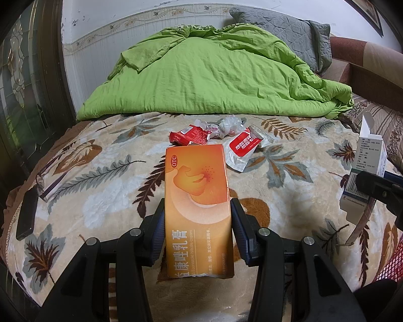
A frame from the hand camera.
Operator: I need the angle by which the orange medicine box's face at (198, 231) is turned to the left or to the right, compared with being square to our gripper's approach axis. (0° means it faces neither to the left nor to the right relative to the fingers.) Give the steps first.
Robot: Normal (right, down, forward): x=0.03, y=-0.44, z=-0.90
Fingers: x=-0.02, y=-0.26, z=0.97
Result: Right by 1°
